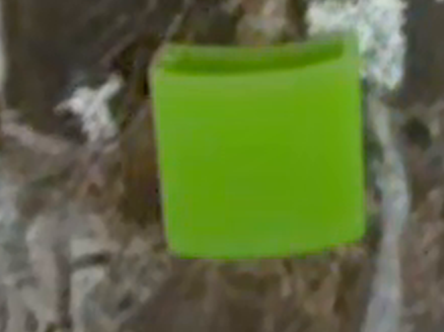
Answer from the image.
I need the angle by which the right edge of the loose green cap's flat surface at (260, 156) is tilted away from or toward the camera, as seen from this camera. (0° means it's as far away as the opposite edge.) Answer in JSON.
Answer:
{"direction": "toward", "degrees": 5}
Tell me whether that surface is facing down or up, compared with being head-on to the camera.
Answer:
down
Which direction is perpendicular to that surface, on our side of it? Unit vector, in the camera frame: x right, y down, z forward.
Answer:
[-0.11, 0.39, -0.91]
